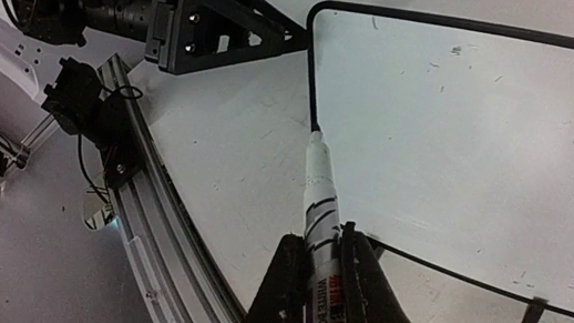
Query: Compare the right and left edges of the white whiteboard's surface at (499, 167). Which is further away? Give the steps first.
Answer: Normal (right, down, forward): (-0.67, 0.47, -0.57)
Result: left
